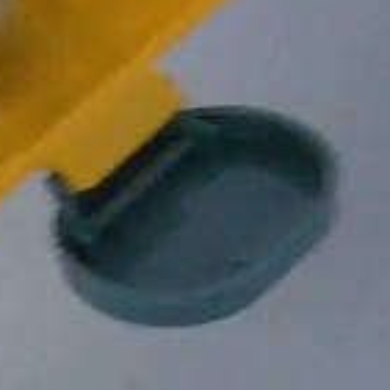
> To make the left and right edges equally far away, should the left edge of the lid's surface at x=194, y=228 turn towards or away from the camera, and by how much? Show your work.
Normal (right, down, forward): x=0.21, y=-0.49, z=-0.84
Result: Turn it 14 degrees away from the camera.
